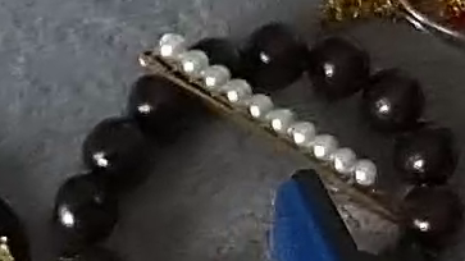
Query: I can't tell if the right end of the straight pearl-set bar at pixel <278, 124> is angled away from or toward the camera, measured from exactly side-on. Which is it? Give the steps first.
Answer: Ends: right <405, 204>; left <149, 43>
Axis, left to right (right, down, forward): x=0.83, y=0.52, z=0.20
Result: away
